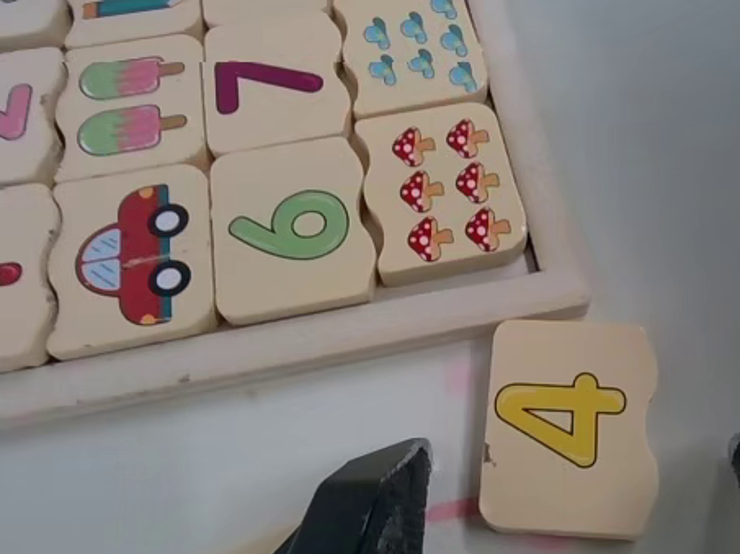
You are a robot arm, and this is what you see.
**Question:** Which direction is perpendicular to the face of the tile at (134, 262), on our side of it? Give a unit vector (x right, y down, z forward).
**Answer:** [-0.15, -0.52, -0.84]

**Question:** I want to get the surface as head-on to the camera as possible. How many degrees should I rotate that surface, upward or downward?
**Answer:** Turn it 35° downward.

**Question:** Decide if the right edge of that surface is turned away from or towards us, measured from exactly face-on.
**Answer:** Towards us.

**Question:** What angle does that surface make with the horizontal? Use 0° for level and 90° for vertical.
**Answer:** 1°.

